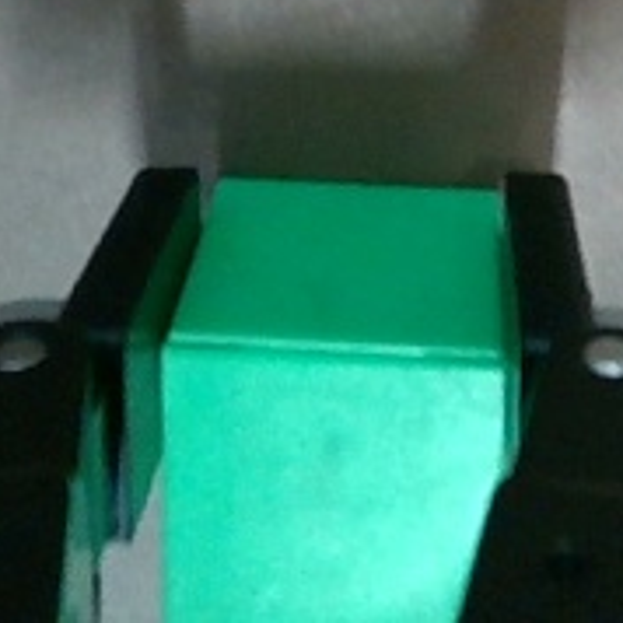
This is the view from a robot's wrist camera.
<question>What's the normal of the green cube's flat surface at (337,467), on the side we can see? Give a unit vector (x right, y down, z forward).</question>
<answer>[-0.09, 0.50, -0.86]</answer>
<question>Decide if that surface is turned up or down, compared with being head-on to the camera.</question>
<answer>Down.</answer>
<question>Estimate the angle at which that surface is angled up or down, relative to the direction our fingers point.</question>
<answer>4 degrees down.</answer>
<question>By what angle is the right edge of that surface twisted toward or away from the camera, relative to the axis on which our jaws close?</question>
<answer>1 degree toward the camera.</answer>
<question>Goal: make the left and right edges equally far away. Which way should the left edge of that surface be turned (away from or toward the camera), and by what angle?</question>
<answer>Turn it 5 degrees toward the camera.</answer>
